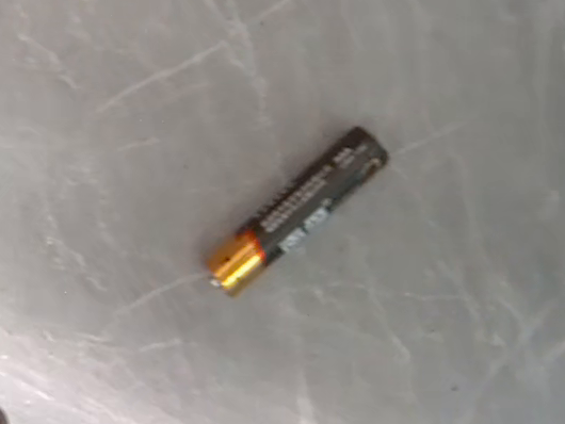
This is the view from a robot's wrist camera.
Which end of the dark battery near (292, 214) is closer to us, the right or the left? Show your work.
Ends: left (214, 283); right (376, 139)
Axis, right to left (right, down, forward): (-0.74, 0.66, -0.13)
Result: the left end

